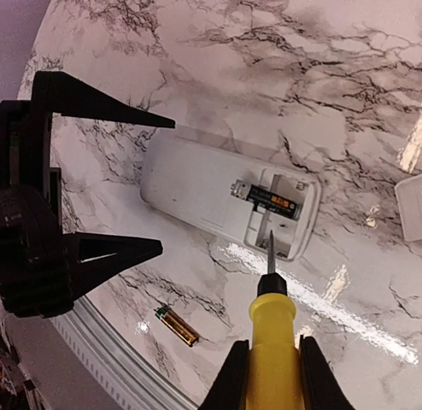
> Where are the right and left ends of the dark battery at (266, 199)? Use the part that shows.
(300, 213) and (232, 185)
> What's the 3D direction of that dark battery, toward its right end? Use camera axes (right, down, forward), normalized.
[0.93, 0.38, -0.05]
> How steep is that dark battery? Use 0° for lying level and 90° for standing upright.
28 degrees
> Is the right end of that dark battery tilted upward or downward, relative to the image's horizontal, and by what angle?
downward by 22 degrees
